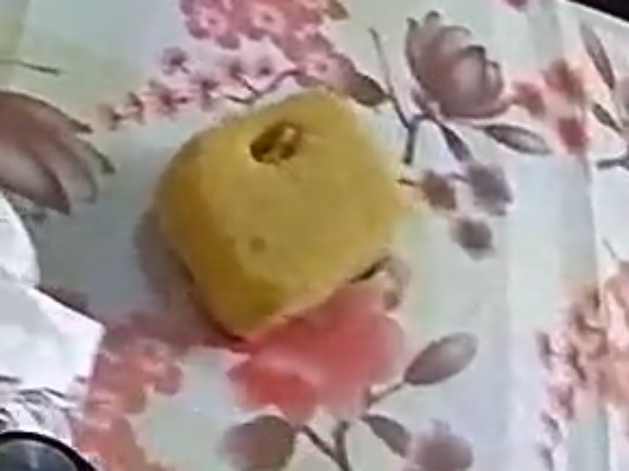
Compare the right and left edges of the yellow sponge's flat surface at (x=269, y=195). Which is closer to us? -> The left edge
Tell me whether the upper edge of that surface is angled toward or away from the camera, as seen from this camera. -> Away from the camera
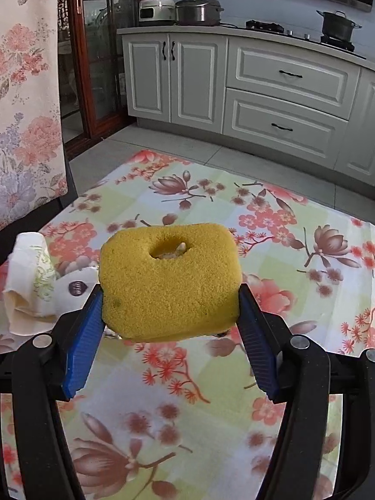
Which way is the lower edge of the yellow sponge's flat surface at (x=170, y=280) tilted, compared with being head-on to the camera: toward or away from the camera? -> Toward the camera
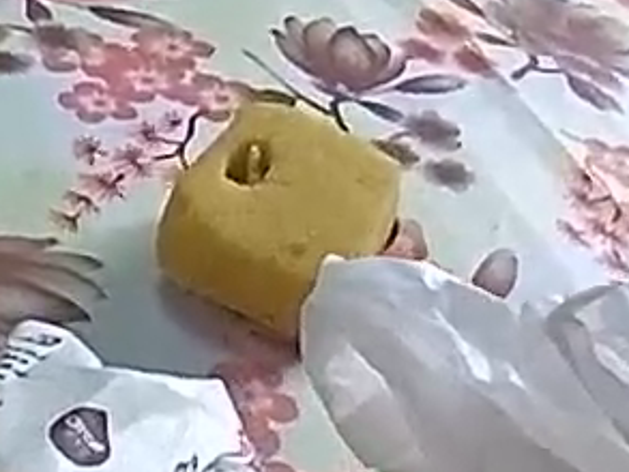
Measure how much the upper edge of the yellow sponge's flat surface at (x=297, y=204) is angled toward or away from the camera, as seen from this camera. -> 49 degrees away from the camera
